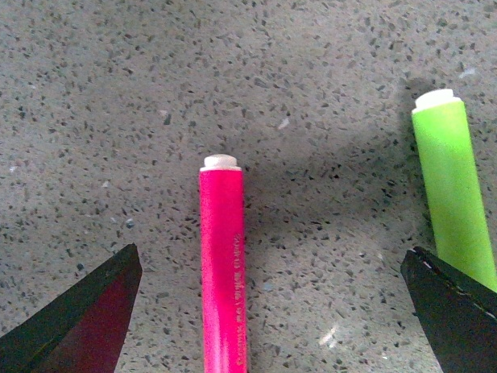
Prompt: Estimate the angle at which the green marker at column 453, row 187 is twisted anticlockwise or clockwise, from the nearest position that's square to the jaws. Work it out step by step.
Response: Ends: upper column 437, row 89; lower column 470, row 291
Axis, lower to upper (right, down, forward): [-0.12, -0.99, 0.05]
Fingers: [-0.02, -0.51, 0.86]
Result: Anticlockwise by 10 degrees

